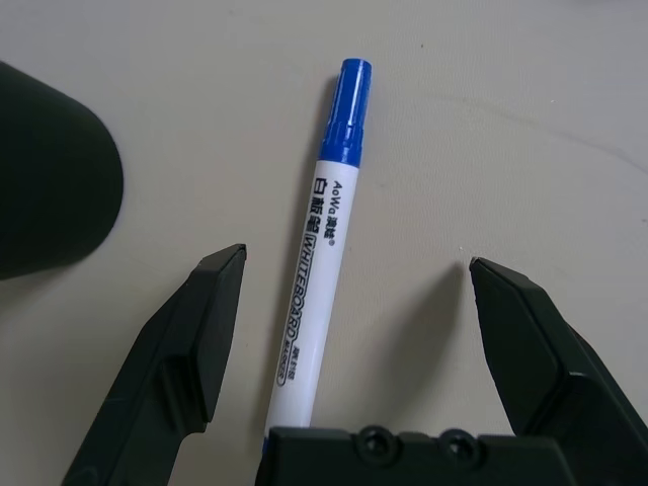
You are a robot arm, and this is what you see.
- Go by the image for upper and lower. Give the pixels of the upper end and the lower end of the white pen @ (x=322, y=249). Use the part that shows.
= (x=358, y=58) and (x=286, y=442)
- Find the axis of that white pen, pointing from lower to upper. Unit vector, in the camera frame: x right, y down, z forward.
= x=0.18, y=-0.98, z=-0.05
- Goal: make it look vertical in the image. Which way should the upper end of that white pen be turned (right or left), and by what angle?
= Turn it left by 11°
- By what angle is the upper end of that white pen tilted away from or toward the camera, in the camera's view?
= Toward the camera by 4°
